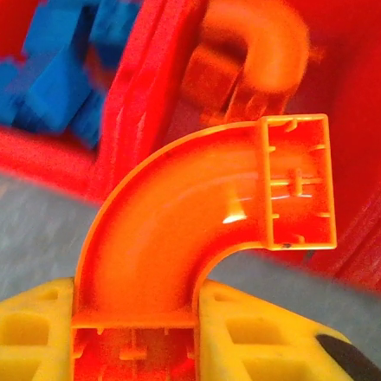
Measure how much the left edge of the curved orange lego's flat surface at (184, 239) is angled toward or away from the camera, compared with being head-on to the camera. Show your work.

Normal (right, down, forward): x=0.12, y=-0.01, z=-0.99
Result: 6 deg toward

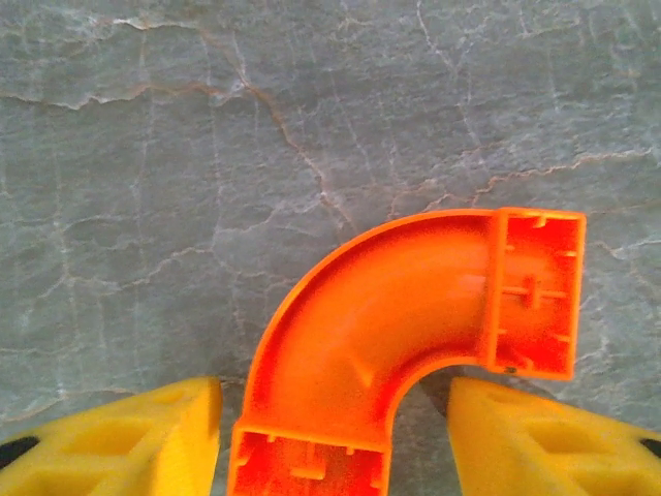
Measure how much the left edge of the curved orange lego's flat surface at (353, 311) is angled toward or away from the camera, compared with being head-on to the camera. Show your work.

Normal (right, down, forward): x=-0.21, y=-0.13, z=-0.97
Result: 9 deg away

